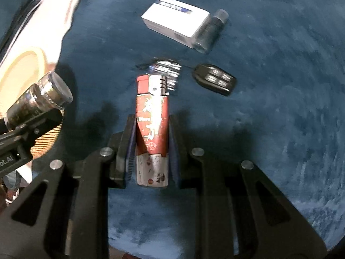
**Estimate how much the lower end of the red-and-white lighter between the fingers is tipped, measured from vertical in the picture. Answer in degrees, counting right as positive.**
0

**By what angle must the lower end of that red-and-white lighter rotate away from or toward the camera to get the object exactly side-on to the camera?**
0°

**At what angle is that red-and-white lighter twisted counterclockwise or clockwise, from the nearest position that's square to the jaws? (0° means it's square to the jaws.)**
0°

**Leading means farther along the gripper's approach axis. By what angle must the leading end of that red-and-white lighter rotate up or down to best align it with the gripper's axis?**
turn it down by 58°

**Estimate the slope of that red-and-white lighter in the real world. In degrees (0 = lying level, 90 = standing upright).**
8°

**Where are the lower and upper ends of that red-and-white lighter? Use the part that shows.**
x=152, y=187 and x=152, y=75

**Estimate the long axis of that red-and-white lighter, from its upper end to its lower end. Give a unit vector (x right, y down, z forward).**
(0.02, 1.00, -0.01)

